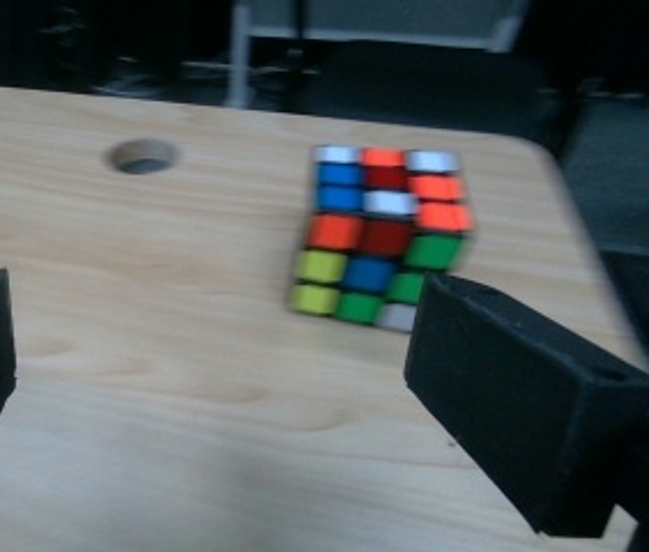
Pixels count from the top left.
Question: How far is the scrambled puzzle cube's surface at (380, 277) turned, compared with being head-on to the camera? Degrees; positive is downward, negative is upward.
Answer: 41

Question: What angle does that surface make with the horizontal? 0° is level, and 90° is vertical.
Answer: 89 degrees.

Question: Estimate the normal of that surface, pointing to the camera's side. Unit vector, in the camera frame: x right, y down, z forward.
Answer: x=-0.07, y=0.65, z=-0.76

